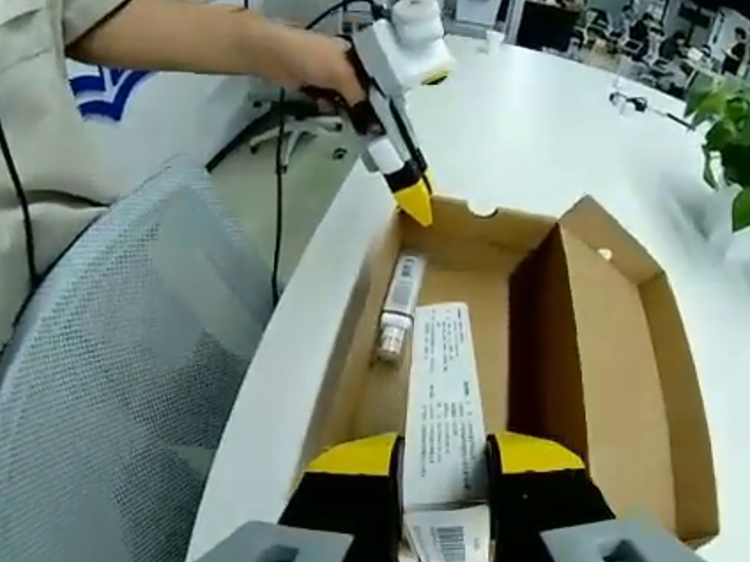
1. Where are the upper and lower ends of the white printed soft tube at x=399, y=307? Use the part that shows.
x=415, y=252 and x=385, y=361
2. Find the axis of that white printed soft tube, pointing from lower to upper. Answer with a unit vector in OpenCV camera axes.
(0.27, -0.78, 0.57)
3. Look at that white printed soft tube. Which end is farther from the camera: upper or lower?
Upper
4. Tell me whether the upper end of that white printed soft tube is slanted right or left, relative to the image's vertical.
Right
